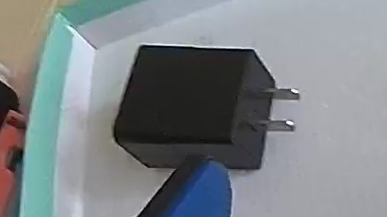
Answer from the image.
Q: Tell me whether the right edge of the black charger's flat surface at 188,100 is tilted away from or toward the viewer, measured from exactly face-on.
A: toward
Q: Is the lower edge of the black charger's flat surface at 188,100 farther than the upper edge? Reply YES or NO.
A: NO
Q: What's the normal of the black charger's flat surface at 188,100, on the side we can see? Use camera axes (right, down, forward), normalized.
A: x=-0.44, y=-0.45, z=-0.78
